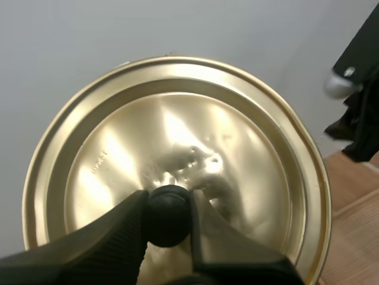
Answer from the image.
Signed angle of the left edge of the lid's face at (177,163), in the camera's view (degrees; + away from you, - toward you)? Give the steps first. Normal (right, down, forward): [-0.08, -0.08, -0.99]
Result: 8
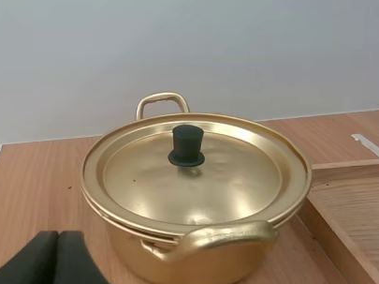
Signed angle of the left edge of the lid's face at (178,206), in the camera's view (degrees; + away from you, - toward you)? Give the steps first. Normal (right, down, forward): [0.01, -0.88, -0.47]
Result: -1
